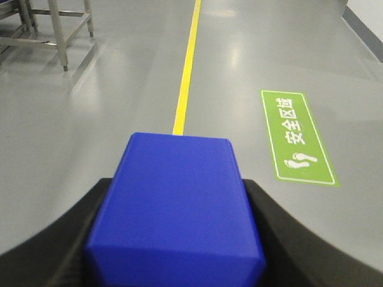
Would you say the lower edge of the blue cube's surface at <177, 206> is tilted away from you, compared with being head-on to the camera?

No.

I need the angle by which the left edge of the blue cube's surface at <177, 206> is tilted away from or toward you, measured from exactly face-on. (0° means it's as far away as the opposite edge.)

5 degrees toward.

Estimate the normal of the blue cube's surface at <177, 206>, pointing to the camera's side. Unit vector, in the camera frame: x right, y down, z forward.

[0.08, -0.85, -0.52]

